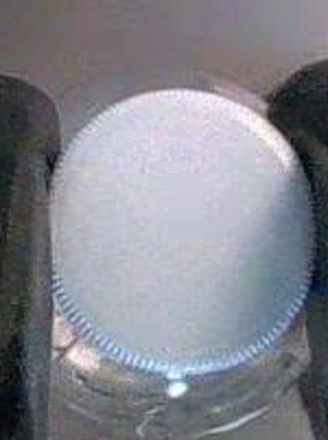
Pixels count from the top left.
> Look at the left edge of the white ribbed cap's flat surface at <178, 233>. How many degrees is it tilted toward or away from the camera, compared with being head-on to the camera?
away by 1°
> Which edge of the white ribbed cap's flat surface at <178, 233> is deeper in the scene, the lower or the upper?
lower
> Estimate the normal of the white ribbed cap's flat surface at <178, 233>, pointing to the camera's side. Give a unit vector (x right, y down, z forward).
x=-0.04, y=0.15, z=-0.99
